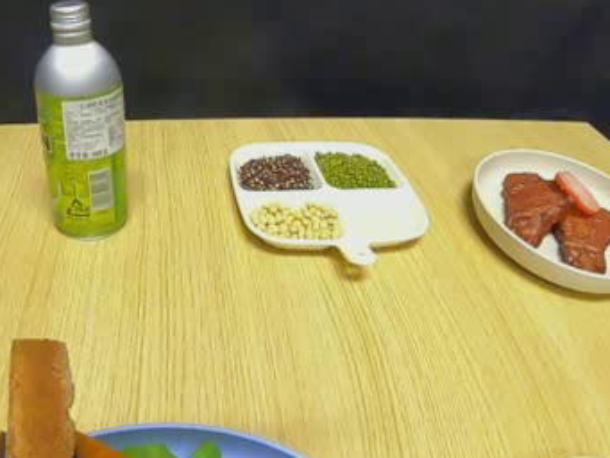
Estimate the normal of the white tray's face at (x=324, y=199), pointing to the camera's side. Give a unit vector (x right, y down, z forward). x=0.13, y=-0.78, z=-0.61
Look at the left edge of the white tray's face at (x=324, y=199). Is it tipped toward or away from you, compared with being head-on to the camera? toward
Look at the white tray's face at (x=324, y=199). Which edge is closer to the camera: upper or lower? lower
